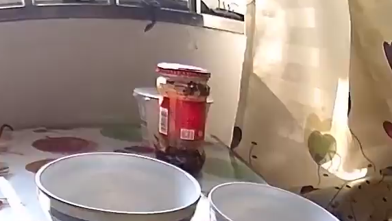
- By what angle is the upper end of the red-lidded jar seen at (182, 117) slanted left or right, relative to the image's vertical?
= 1 degree right
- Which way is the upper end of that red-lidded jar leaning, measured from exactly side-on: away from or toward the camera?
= Toward the camera
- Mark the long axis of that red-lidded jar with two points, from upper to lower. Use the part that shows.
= (182, 63) and (181, 171)
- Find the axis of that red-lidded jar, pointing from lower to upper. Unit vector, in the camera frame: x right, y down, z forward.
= x=0.07, y=-0.99, z=-0.14
